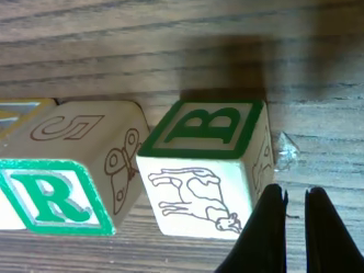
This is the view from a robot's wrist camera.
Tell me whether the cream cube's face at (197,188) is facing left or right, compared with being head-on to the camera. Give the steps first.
Normal (right, down, forward): (-0.34, 0.57, -0.75)
Result: Left

